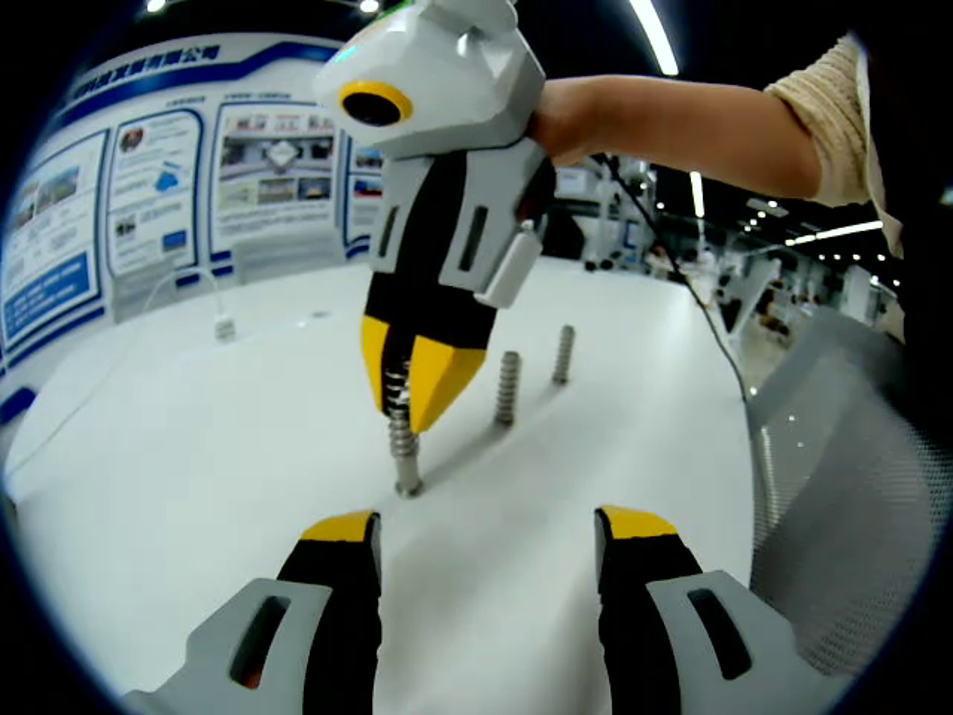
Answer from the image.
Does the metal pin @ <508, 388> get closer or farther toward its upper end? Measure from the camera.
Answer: closer
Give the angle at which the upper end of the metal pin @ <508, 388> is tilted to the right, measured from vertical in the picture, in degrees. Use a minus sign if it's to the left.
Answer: 7
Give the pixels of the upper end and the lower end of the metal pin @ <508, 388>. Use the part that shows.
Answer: <512, 351> and <503, 424>
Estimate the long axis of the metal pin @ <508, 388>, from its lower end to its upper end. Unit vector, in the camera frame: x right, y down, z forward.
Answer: (0.06, -0.91, -0.40)
